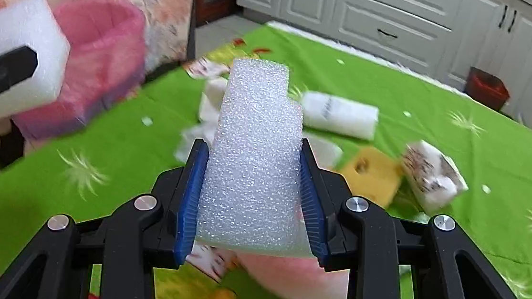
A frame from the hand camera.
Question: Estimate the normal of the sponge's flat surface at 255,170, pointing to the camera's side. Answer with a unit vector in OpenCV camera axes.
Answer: (0.13, -0.37, -0.92)

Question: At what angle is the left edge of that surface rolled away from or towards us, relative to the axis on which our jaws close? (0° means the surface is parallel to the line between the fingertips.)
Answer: Towards by 5°

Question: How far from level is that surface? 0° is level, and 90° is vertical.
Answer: 21°

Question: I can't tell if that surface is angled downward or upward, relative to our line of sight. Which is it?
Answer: Up

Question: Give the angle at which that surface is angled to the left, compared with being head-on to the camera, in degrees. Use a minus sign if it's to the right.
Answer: -6

